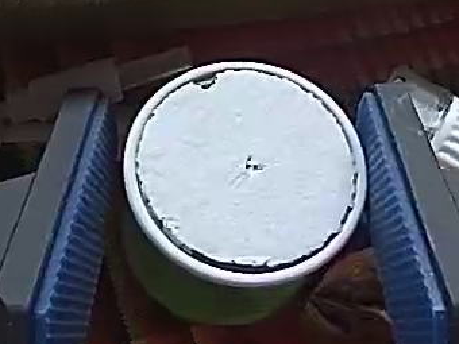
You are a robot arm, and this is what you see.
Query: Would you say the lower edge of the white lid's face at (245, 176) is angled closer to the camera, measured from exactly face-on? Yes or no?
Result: yes
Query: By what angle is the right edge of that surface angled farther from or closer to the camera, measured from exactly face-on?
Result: farther from the camera by 11°
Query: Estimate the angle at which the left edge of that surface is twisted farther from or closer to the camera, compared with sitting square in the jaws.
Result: closer to the camera by 9°
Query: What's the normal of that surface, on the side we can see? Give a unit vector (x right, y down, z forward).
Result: (0.17, -0.36, -0.92)
